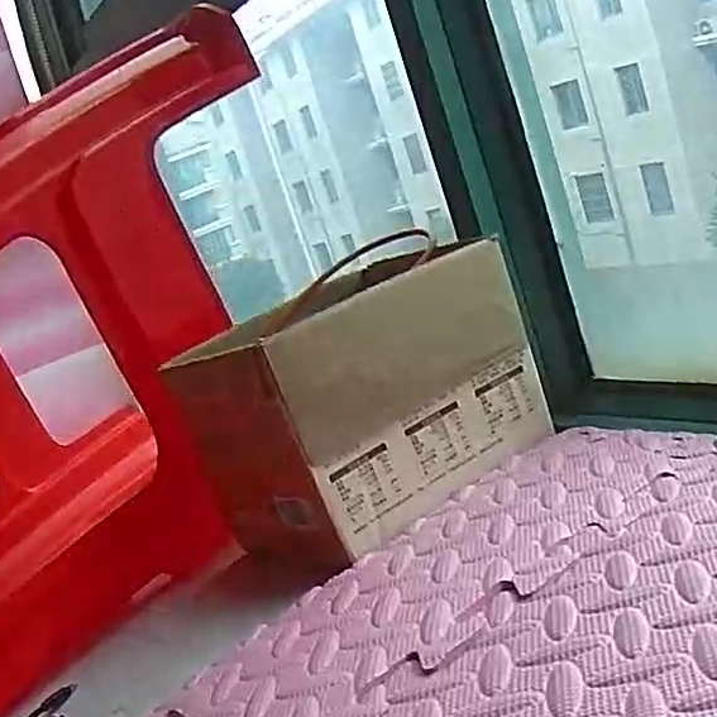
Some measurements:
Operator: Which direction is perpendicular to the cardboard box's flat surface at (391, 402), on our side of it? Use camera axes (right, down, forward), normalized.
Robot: [0.51, -0.09, -0.85]
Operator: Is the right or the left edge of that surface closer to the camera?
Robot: Left
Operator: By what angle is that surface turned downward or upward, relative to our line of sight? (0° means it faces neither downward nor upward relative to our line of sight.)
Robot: 3° up
